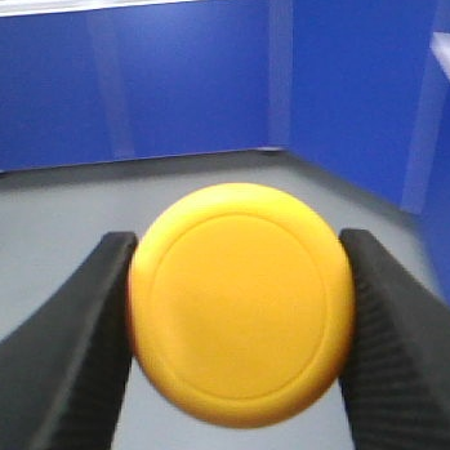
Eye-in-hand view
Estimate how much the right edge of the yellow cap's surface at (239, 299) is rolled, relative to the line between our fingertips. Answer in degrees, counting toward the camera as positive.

1

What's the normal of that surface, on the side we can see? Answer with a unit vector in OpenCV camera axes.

[-0.01, -0.13, -0.99]

